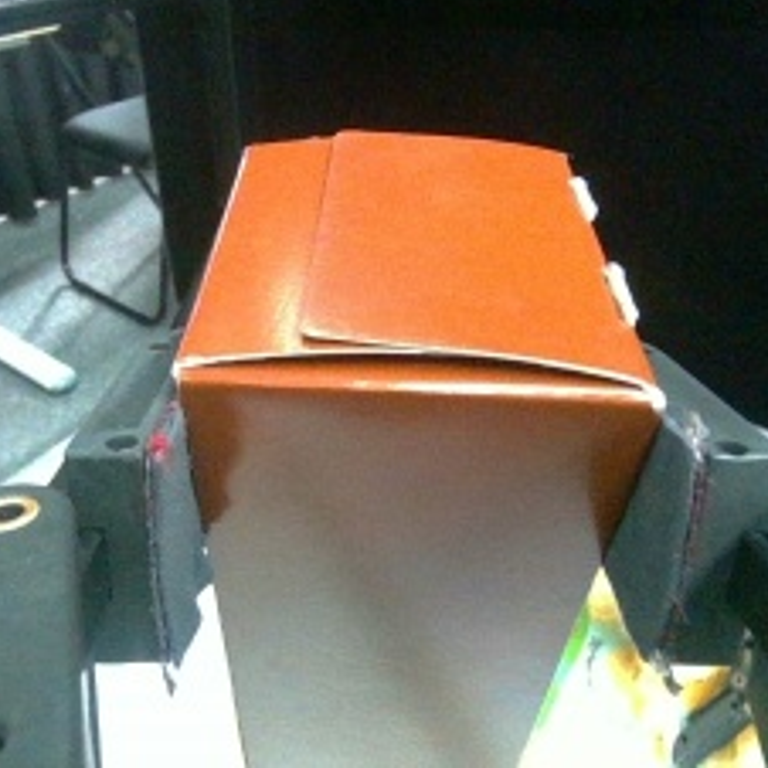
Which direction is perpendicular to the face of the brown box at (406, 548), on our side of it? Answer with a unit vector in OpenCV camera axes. [0.02, 0.61, -0.80]
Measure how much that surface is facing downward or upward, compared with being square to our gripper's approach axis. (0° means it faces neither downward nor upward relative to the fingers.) 18° downward
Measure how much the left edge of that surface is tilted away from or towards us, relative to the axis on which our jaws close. 3° away from us
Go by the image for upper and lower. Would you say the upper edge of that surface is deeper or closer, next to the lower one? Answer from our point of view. Closer
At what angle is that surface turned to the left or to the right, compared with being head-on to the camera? 3° to the right
